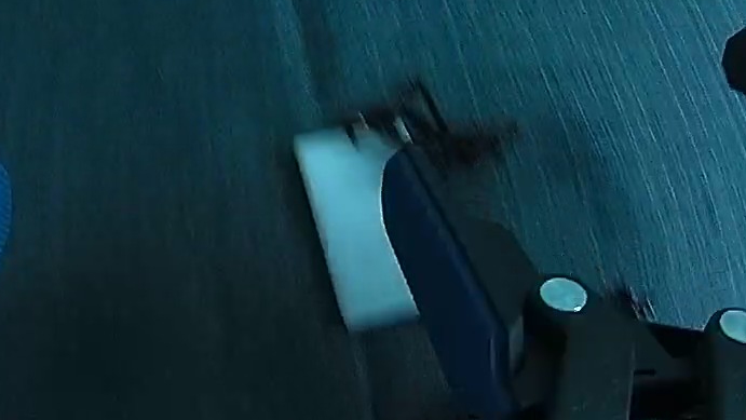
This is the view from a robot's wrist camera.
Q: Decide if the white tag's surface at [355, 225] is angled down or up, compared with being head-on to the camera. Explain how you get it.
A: Normal (right, down, forward): [0.30, -0.30, -0.90]
Result: up
